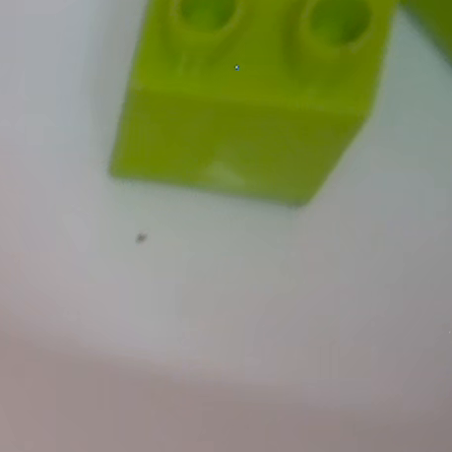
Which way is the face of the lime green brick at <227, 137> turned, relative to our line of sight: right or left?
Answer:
Left.
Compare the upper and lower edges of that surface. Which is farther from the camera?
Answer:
The lower edge.
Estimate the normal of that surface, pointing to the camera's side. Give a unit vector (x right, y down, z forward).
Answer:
(-0.18, 0.85, -0.50)
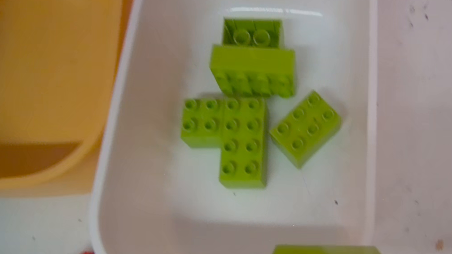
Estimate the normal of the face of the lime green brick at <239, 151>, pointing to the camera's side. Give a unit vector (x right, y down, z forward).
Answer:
(-0.25, -0.41, -0.88)
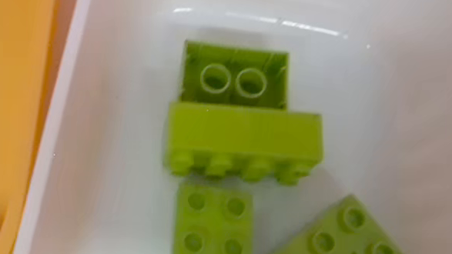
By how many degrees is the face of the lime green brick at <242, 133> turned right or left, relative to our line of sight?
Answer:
13 deg right.
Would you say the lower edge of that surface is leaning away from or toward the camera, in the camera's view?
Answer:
Toward the camera.
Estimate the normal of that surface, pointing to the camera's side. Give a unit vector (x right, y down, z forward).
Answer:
(0.19, -0.29, -0.94)
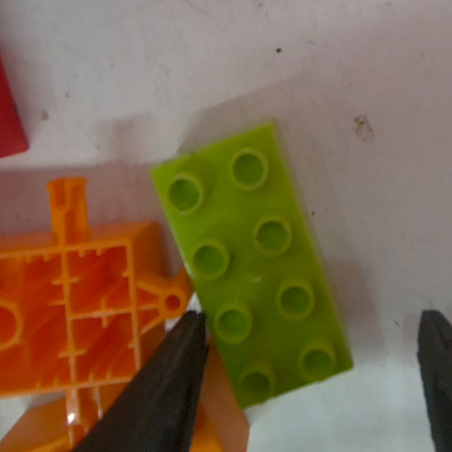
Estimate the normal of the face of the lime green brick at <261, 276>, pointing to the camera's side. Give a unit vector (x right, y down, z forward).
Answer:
(-0.20, 0.33, -0.92)
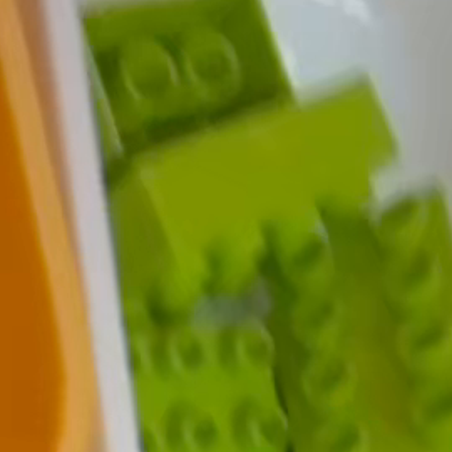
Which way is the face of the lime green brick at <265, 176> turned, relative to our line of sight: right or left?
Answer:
Right.
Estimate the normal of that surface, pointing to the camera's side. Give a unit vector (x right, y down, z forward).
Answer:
(0.67, -0.39, -0.63)
